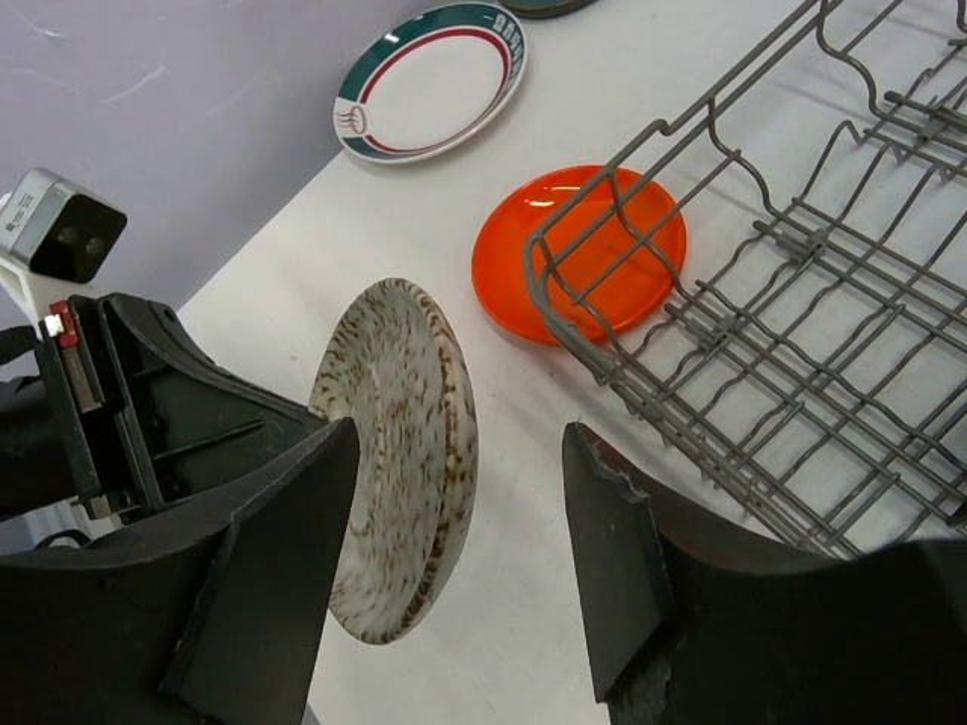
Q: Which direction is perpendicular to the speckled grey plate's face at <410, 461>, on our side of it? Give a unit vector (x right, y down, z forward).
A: (-0.92, -0.08, -0.38)
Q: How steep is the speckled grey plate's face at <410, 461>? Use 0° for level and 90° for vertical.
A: 48°
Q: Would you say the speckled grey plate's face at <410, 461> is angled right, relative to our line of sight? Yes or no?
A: no
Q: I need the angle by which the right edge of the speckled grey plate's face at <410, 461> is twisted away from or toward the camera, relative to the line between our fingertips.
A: 67° toward the camera
